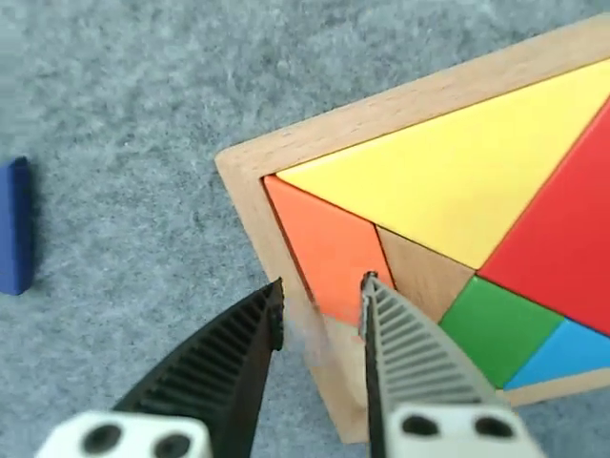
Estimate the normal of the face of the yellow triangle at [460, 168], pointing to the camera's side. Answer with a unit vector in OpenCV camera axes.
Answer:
[-0.04, 0.40, -0.92]
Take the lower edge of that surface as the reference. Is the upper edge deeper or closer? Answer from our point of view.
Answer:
closer
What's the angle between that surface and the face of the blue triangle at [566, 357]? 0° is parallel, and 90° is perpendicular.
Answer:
1°
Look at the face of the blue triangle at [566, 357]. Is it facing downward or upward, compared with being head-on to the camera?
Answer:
downward
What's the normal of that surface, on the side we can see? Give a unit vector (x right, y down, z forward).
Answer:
[-0.04, 0.41, -0.91]
